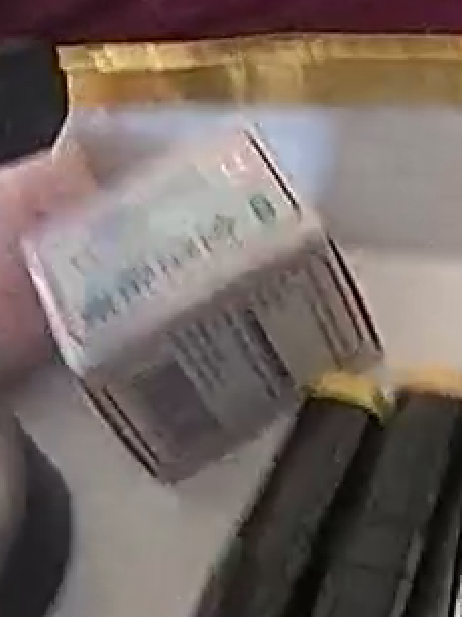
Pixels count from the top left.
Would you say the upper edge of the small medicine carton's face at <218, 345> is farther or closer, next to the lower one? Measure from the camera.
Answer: closer
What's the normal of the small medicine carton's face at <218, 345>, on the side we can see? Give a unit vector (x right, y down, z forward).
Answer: (0.29, 0.57, -0.77)
